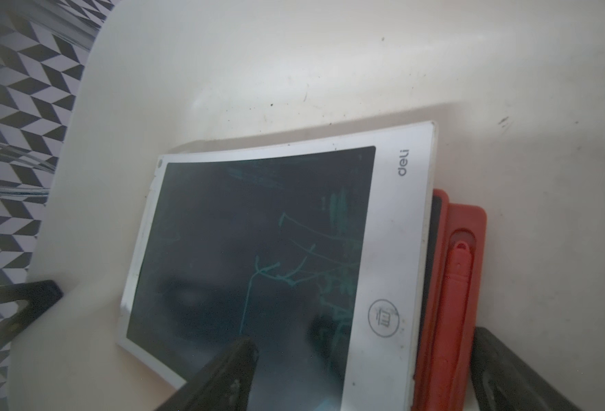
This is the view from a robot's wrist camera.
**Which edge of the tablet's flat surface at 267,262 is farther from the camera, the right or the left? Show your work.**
Normal (right, down, forward): x=-0.61, y=-0.19, z=-0.77
Result: The left edge.

